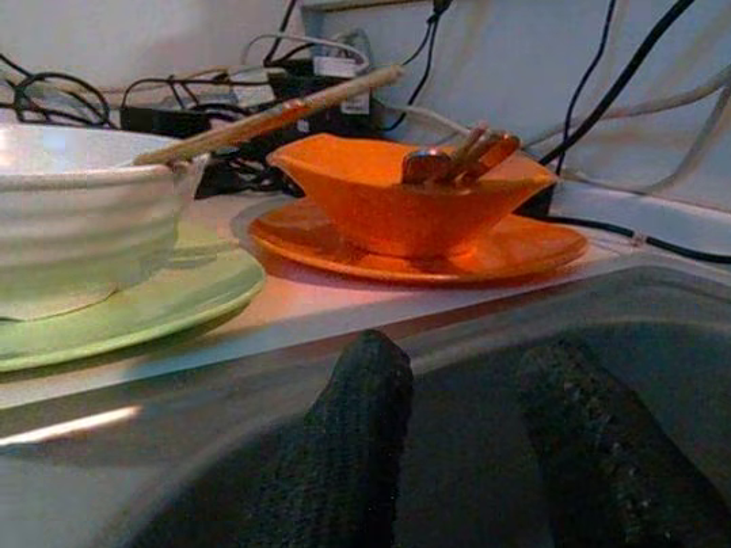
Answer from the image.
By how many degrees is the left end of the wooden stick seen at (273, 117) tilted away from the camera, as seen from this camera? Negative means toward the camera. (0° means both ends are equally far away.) 8
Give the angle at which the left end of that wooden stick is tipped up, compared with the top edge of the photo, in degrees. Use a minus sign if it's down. -20
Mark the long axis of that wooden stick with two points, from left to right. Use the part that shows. (136, 168) and (402, 70)
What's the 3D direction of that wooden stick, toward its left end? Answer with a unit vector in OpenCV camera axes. (-0.93, 0.35, 0.08)
